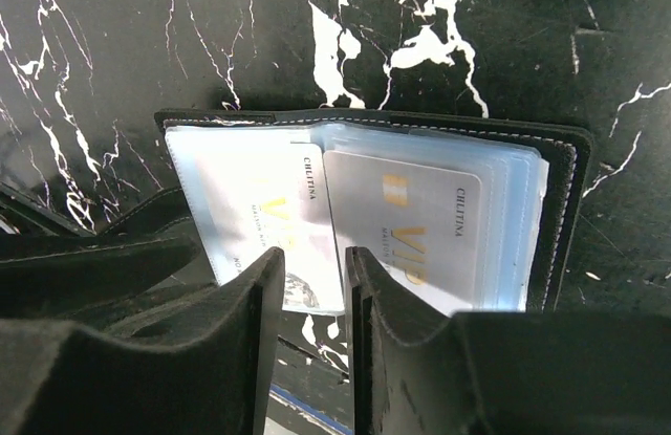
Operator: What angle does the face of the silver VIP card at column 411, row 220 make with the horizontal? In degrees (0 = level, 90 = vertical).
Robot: 5 degrees
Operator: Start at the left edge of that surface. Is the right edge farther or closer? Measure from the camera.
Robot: closer
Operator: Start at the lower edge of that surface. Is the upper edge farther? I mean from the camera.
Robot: no
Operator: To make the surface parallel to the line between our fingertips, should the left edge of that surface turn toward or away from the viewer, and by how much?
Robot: turn it 34 degrees toward the viewer
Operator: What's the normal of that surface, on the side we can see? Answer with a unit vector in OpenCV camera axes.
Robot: x=-0.54, y=0.52, z=-0.66
